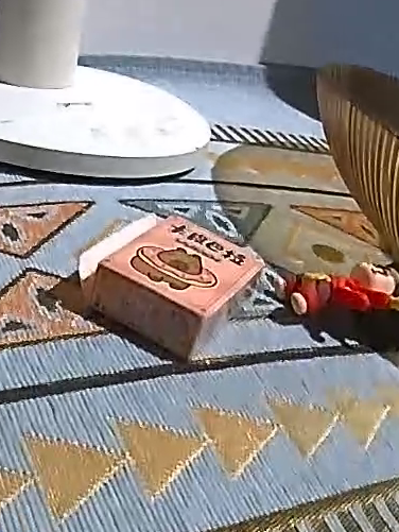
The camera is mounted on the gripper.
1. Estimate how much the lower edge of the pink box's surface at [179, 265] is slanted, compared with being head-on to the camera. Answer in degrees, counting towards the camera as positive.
59
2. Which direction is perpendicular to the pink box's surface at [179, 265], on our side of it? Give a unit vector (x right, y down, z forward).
[0.27, -0.83, -0.49]
